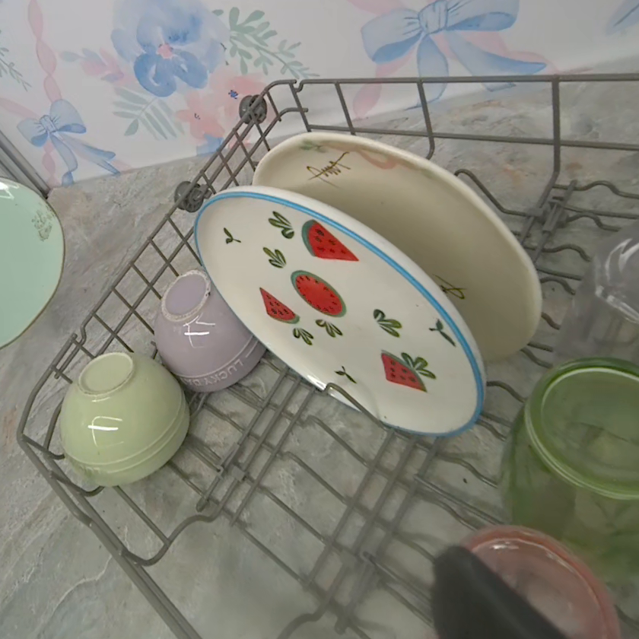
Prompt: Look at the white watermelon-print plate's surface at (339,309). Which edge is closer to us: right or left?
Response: Right

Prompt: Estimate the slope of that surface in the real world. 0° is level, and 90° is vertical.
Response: 85°

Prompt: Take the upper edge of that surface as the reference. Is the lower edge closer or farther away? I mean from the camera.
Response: Farther away

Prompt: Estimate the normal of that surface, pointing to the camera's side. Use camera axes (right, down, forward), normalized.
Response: (-0.55, 0.73, -0.41)

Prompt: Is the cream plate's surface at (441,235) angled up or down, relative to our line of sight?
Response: Down

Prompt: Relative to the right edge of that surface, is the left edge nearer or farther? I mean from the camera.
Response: Farther

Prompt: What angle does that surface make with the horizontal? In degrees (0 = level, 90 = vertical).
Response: 82°

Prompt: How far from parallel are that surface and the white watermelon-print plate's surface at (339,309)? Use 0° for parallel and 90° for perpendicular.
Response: 7°

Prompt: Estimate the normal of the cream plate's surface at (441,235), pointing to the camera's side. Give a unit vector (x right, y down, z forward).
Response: (-0.64, 0.66, -0.38)

